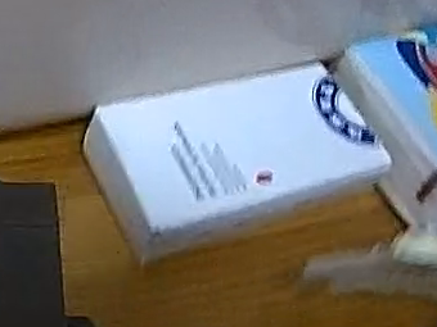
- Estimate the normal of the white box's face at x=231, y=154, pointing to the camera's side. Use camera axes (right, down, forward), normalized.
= (0.32, -0.56, -0.77)
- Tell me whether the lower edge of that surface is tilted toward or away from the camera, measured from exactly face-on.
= Toward
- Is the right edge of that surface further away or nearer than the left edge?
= Further away
